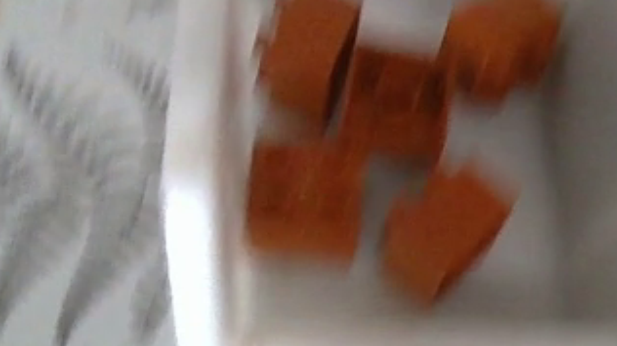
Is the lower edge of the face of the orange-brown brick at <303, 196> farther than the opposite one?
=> nope
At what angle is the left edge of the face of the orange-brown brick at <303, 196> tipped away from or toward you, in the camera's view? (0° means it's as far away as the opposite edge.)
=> 2 deg toward
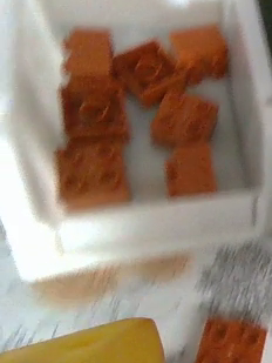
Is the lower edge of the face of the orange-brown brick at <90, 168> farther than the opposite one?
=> nope
